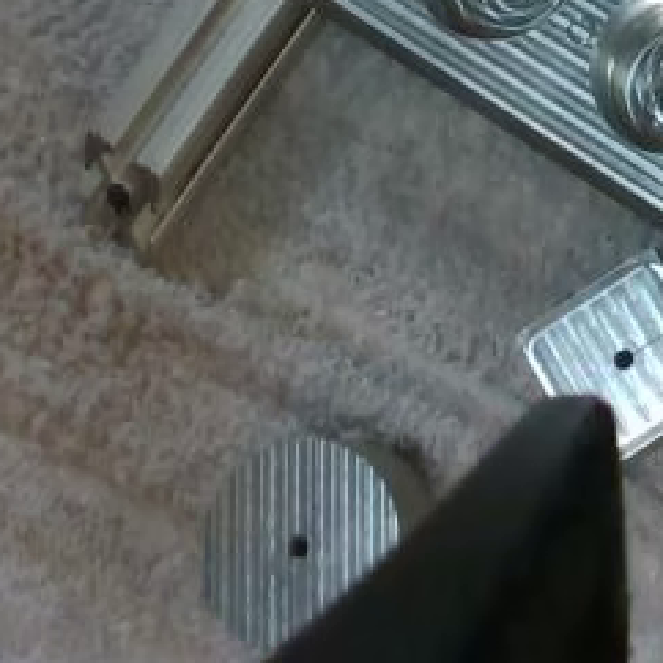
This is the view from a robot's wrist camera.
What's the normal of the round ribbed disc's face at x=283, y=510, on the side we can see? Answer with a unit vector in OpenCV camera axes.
x=-0.40, y=-0.11, z=-0.91
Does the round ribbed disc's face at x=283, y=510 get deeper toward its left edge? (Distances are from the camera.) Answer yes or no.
Yes.
